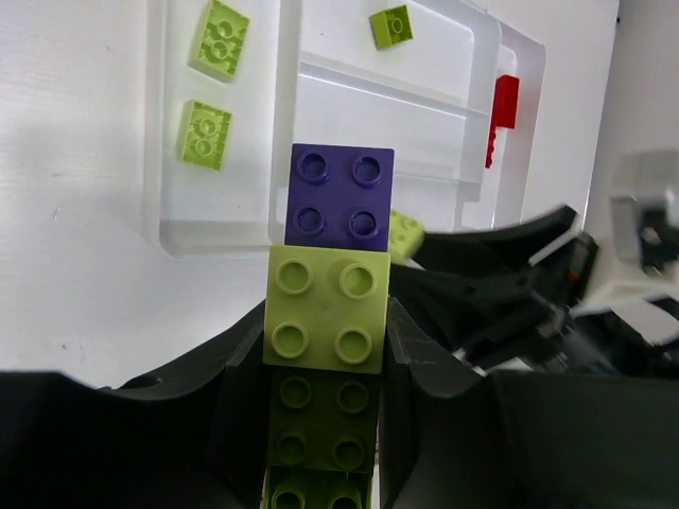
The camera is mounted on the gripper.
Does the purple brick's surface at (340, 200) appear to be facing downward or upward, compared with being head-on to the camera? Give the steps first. Normal (right, down, forward): (-0.03, -0.09, -1.00)
Result: upward
